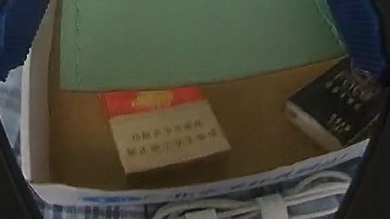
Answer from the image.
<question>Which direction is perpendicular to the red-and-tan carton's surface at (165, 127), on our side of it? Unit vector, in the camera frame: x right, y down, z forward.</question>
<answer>[0.10, -0.48, -0.87]</answer>
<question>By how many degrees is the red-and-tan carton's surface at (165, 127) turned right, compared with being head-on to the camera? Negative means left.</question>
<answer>3</answer>
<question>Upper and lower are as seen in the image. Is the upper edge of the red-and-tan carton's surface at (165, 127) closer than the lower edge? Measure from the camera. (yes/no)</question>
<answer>No</answer>
